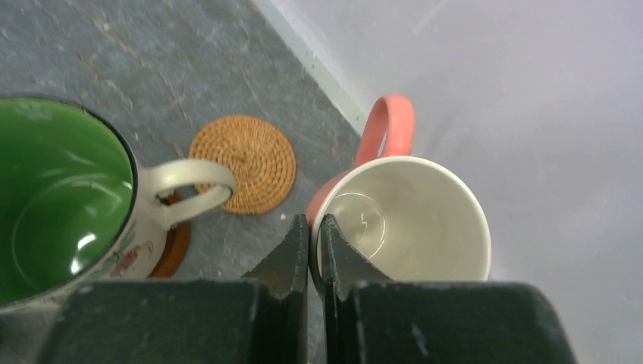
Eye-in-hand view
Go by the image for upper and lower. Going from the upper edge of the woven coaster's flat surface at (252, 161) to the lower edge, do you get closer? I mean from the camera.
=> yes
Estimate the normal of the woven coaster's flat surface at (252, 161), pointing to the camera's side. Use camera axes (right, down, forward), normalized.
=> [0.28, -0.33, -0.90]
